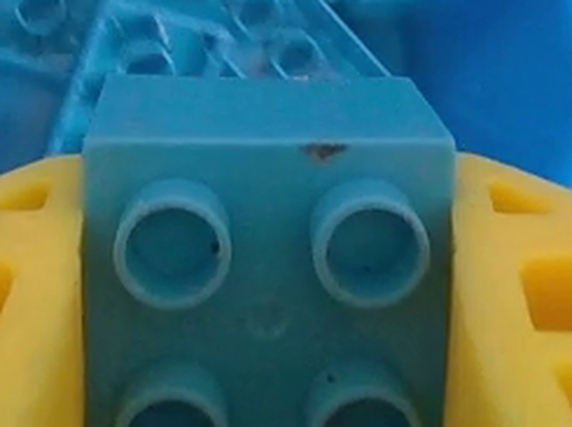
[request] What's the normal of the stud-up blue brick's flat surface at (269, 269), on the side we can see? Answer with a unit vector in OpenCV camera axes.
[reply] [0.07, 0.39, -0.92]
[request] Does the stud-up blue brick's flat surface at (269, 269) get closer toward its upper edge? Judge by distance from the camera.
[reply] Yes
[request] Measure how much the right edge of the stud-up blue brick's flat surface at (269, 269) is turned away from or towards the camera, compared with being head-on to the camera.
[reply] 3° away
